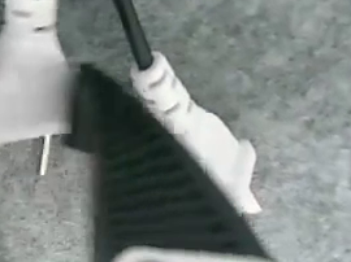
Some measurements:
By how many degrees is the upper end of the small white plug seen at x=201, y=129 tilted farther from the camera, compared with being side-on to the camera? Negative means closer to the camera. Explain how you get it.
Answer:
Ends: upper x=138, y=64; lower x=271, y=201
Axis, lower to upper (right, down, forward): x=-0.51, y=-0.52, z=-0.69
Result: -46
